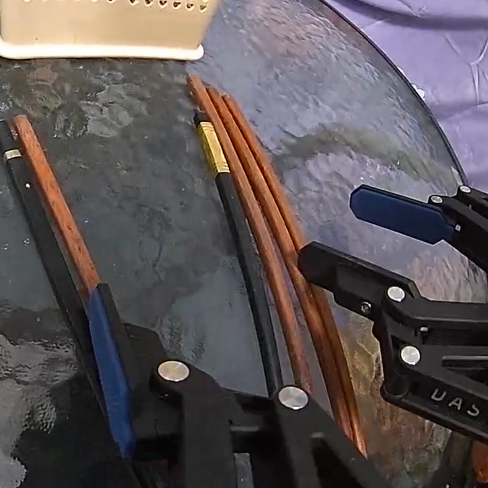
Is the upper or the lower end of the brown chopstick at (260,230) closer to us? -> lower
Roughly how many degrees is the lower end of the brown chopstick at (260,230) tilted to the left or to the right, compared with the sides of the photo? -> right by 19°
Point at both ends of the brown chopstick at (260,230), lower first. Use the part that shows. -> (305,393) and (193,74)
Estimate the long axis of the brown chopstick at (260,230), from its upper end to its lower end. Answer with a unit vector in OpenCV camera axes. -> x=0.31, y=0.88, z=-0.36
